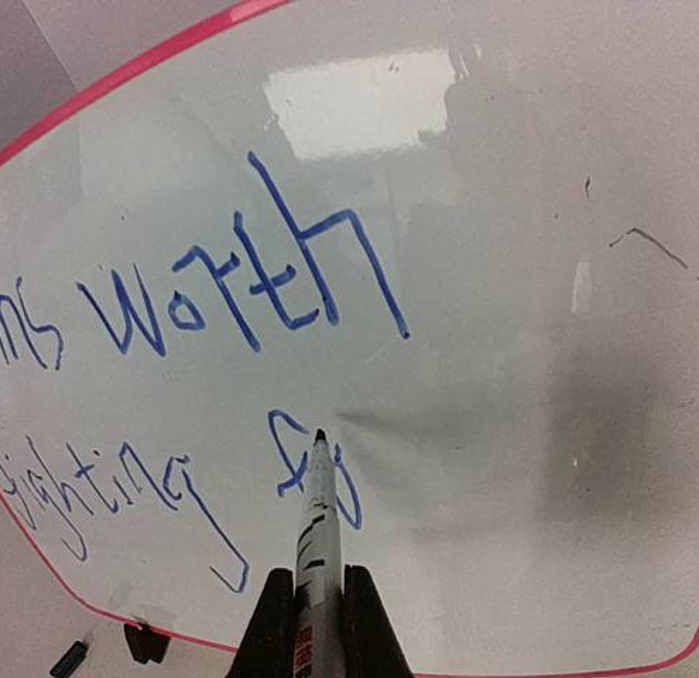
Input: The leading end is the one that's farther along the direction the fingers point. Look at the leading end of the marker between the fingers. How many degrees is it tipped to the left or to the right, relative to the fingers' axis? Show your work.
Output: Ends: upper (322, 430); lower (316, 677)
Axis, lower to upper (right, down, forward): (-0.04, -0.29, 0.96)
Fingers: (-0.06, -0.44, 0.89)
Result: 1 degree to the right
